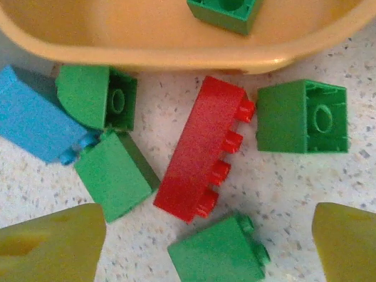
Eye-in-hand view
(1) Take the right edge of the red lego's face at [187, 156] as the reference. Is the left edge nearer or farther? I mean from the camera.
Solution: farther
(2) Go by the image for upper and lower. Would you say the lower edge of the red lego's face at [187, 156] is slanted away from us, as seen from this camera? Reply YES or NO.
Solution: YES
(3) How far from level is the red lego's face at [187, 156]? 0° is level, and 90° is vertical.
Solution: 7°
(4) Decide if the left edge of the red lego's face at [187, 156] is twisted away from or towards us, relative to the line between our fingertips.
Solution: away from us
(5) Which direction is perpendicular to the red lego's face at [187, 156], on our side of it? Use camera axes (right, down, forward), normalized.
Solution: (-0.23, 0.15, -0.96)
